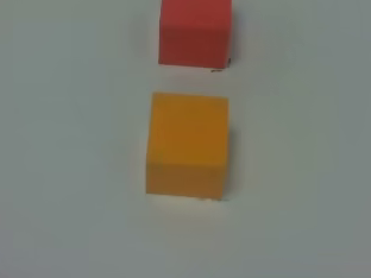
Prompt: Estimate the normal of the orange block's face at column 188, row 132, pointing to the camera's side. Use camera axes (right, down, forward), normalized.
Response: [0.06, -0.43, -0.90]

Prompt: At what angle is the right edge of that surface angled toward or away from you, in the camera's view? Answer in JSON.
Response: {"direction": "away", "degrees": 4}

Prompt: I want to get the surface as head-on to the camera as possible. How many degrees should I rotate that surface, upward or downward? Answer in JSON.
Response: {"turn": "down", "degrees": 26}

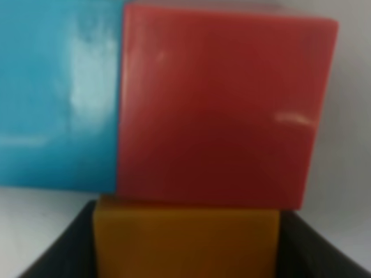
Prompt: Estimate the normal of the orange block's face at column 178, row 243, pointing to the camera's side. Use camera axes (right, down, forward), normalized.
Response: [0.05, 0.36, -0.93]

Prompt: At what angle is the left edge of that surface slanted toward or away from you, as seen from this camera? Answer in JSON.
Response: {"direction": "toward", "degrees": 3}

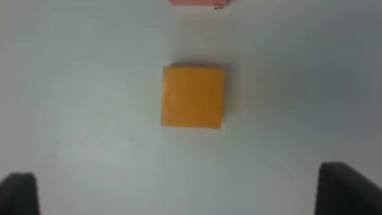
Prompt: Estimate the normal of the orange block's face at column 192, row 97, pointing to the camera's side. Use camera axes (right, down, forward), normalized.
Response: [-0.02, 0.13, -0.99]

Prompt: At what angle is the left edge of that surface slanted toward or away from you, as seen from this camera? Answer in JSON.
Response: {"direction": "away", "degrees": 1}

